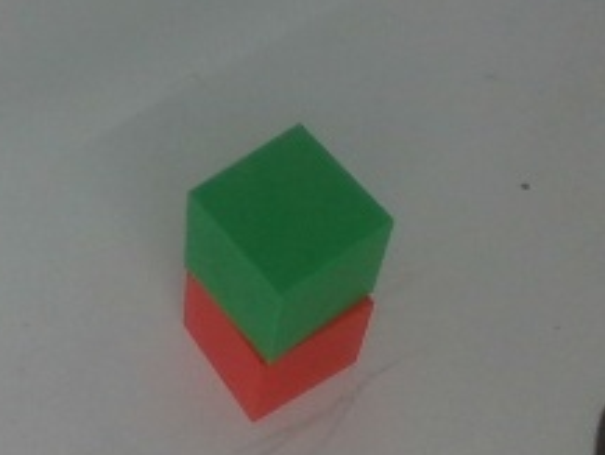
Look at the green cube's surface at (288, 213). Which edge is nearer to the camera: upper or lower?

The lower edge.

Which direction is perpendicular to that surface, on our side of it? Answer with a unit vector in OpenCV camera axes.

x=0.09, y=-0.38, z=-0.92

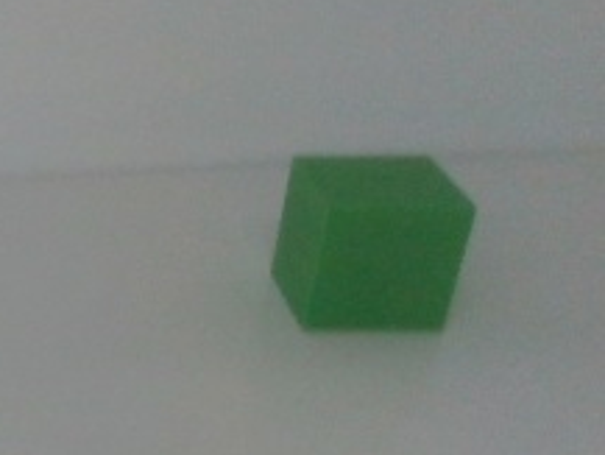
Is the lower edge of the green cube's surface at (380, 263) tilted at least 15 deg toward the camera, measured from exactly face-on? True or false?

False.

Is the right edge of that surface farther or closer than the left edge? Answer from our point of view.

Farther.

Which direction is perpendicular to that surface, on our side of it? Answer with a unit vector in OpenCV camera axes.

x=0.19, y=0.40, z=-0.90

